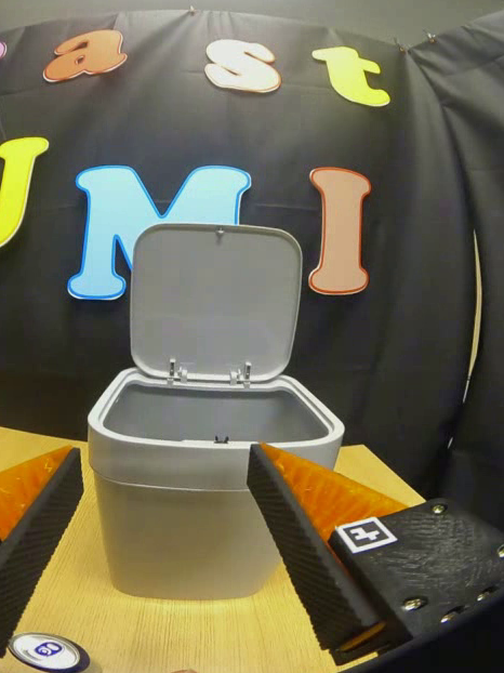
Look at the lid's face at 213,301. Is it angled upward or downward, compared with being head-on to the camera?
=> down
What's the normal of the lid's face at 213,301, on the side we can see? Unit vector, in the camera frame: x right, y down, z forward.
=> x=0.17, y=0.35, z=-0.92
